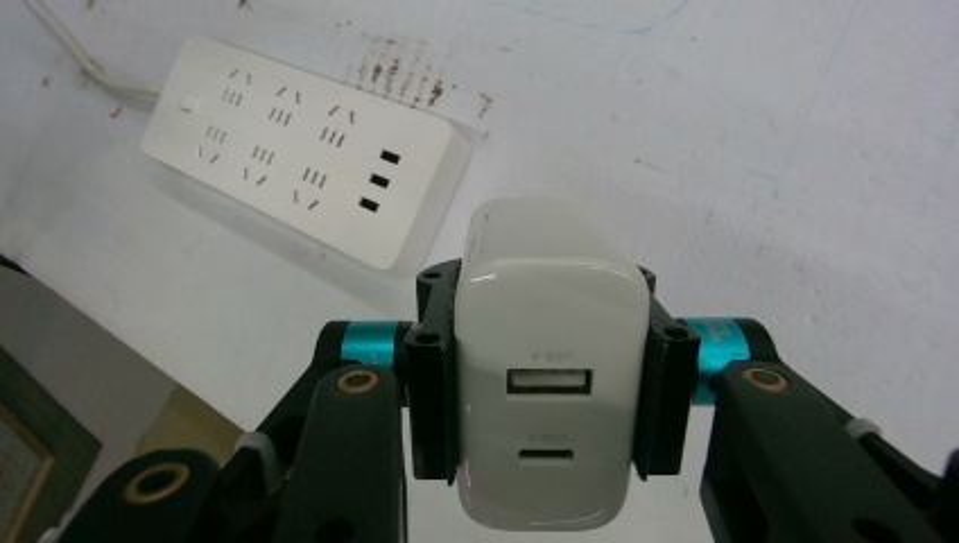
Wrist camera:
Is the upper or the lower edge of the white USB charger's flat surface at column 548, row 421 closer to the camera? upper
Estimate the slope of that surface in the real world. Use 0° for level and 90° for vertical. 30 degrees
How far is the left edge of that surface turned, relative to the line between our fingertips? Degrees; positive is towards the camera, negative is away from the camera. -1
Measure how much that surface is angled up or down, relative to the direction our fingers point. 1 degree up
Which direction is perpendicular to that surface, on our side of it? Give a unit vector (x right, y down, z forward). (-0.01, 0.30, -0.95)
